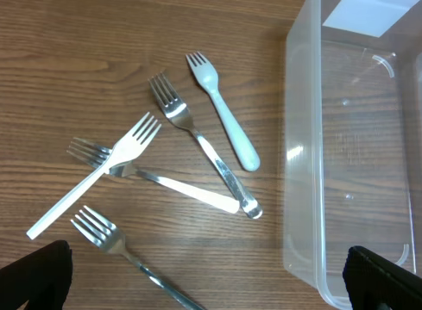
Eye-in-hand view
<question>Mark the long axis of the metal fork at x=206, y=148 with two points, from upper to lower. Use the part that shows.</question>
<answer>x=151, y=78 and x=260, y=216</answer>
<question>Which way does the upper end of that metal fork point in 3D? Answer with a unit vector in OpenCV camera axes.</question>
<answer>x=-0.62, y=-0.78, z=0.07</answer>
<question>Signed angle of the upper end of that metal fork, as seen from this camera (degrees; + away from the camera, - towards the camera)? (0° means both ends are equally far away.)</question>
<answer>6</answer>
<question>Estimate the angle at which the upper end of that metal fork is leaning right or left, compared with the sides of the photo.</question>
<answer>38 deg left.</answer>
